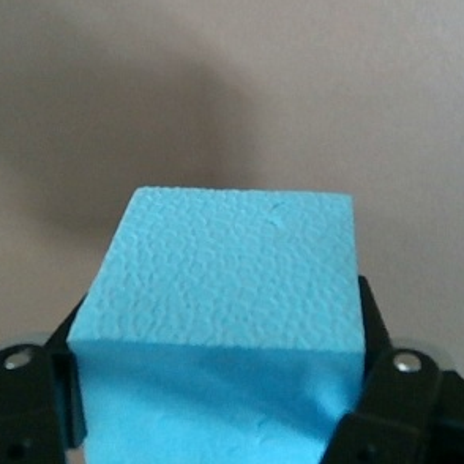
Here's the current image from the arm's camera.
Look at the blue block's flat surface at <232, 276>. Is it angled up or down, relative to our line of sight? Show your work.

Normal (right, down, forward): [0.02, -0.77, -0.64]
Result: up

